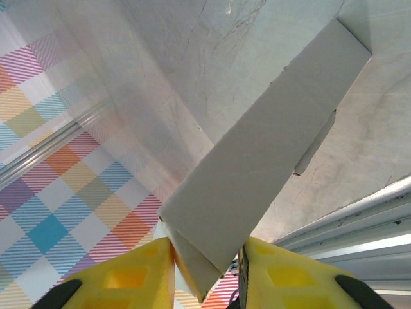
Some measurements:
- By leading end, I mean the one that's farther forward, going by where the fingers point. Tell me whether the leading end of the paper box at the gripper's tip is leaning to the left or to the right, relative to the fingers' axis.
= Right.
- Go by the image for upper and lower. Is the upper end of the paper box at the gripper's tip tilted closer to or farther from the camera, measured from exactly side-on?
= Farther.
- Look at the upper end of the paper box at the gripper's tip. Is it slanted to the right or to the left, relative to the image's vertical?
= Right.
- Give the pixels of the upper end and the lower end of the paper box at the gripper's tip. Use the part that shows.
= column 353, row 29 and column 170, row 275
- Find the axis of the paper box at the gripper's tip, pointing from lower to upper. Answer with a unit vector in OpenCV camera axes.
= [0.61, -0.71, 0.36]
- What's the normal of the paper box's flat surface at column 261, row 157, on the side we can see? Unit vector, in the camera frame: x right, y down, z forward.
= [0.23, -0.29, -0.93]
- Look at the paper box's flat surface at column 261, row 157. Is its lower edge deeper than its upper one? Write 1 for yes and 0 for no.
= 0
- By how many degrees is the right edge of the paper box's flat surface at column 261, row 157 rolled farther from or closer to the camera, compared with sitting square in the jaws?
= 14 deg farther.
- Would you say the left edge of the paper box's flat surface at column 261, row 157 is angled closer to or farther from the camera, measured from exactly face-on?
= Closer.
